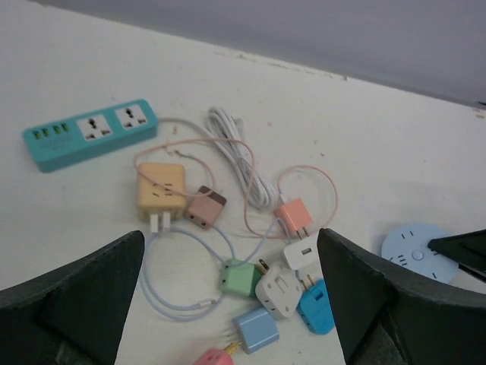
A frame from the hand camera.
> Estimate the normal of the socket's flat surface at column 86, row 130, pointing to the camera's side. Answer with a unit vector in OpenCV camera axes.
x=0.31, y=-0.38, z=-0.87
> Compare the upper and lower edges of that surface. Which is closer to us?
the lower edge
